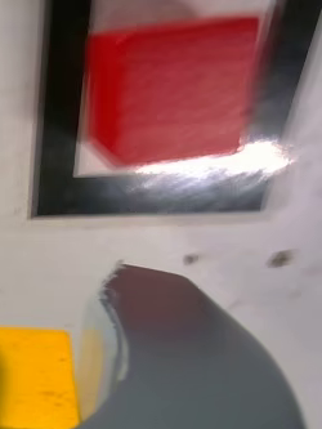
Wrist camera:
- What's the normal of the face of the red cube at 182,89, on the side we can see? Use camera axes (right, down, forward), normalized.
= (0.28, 0.33, -0.90)
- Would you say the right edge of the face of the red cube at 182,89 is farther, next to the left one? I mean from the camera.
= yes
